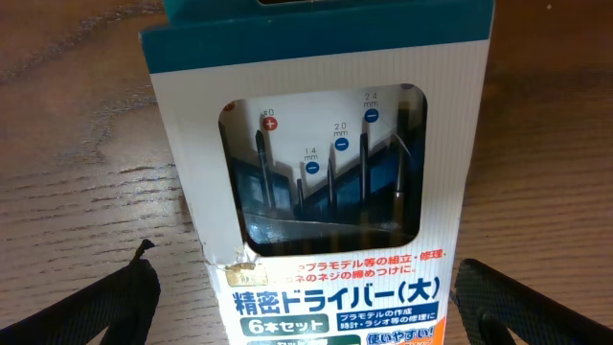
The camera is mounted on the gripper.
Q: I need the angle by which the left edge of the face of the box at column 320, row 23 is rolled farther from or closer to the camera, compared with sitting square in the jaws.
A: 2 degrees closer to the camera
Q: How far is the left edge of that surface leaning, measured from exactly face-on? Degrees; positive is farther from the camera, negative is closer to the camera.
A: -4
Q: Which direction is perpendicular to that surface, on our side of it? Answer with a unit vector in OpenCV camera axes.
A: [0.03, 0.40, -0.92]
